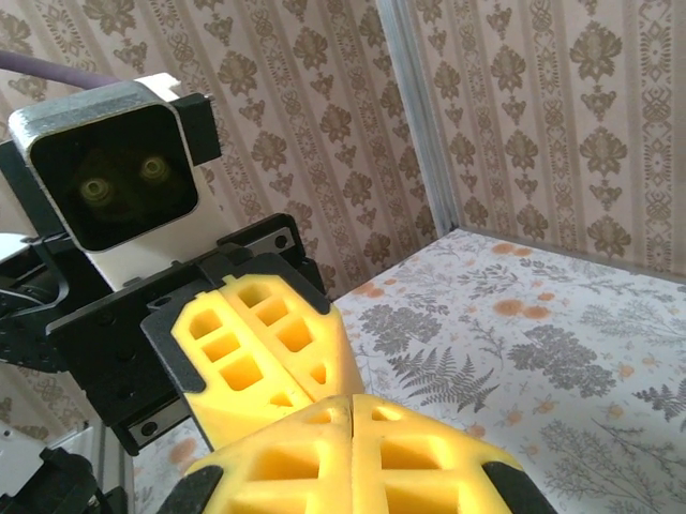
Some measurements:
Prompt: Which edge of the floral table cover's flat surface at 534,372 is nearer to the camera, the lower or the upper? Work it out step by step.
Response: Normal (right, down, forward): (-0.32, -0.86, -0.40)
Result: the lower edge

